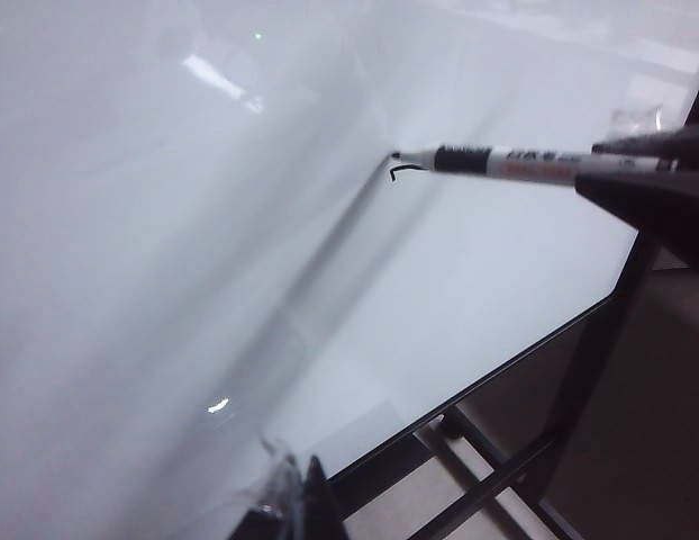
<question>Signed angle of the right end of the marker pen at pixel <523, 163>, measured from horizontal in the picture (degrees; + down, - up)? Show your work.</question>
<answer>Ends: right <677, 169>; left <392, 159>
Result: 2</answer>
